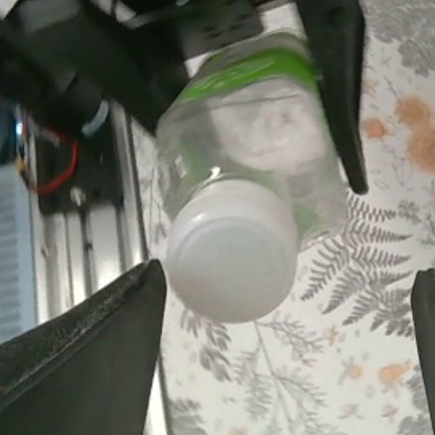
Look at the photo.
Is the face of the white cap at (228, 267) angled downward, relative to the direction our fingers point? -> no
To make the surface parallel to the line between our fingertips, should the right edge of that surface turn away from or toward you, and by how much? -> turn it 3 degrees toward me
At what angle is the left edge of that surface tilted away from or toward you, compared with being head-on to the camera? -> 3 degrees away
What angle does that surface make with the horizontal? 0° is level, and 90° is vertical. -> 46 degrees
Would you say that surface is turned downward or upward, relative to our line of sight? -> down
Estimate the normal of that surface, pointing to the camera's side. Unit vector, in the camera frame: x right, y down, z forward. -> x=-0.07, y=0.38, z=-0.92
